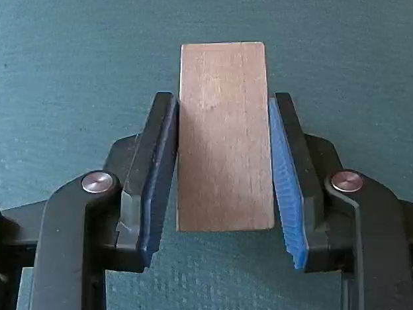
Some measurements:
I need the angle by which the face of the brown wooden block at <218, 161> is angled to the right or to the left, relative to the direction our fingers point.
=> To the right by 2°.
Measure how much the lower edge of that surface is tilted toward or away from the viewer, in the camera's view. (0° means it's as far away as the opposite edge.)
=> Toward the viewer by 5°.
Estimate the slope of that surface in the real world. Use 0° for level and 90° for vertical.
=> 14°.
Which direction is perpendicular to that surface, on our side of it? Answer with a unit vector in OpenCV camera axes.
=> x=-0.01, y=-0.10, z=-0.99
